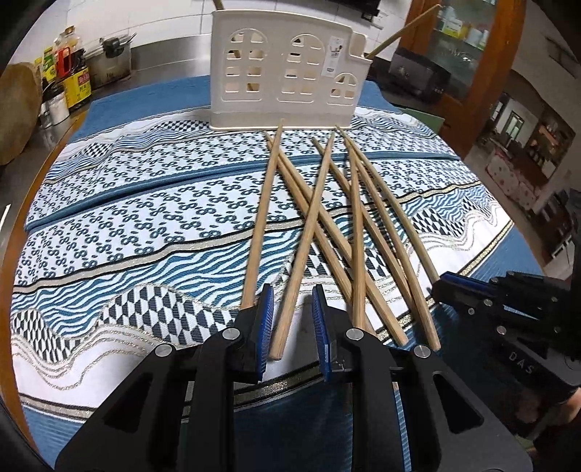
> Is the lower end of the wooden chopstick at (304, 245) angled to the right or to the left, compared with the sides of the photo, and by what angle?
To the left by 15°
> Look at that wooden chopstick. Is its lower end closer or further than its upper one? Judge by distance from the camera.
Closer
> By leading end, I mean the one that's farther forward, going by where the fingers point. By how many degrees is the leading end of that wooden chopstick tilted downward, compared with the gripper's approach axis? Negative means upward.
-37
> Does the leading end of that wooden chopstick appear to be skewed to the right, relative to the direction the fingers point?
Yes
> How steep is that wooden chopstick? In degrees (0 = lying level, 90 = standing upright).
1°
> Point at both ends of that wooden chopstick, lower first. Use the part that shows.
(273, 359) and (332, 131)
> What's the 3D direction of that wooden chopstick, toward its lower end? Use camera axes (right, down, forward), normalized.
[-0.24, 0.77, -0.59]
